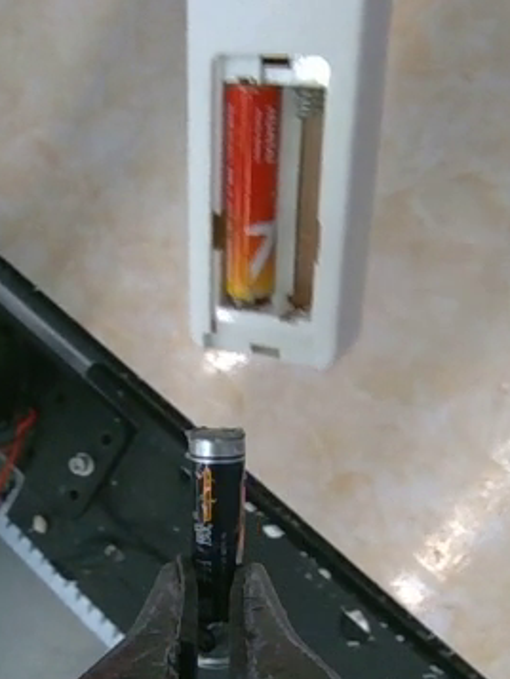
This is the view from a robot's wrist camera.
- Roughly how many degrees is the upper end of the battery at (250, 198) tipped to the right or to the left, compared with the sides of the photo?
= Right by 1 deg
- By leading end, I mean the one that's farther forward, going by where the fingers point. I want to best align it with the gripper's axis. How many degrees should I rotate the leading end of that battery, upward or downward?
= Turn it down by 69 deg
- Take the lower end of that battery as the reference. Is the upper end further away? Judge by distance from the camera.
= No
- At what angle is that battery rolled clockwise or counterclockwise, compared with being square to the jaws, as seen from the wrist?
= 0 deg
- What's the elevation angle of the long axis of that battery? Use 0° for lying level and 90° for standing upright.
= 21 deg
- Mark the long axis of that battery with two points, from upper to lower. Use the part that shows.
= (251, 84) and (248, 305)
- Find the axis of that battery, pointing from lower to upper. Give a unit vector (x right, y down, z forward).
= x=0.02, y=-0.93, z=-0.36
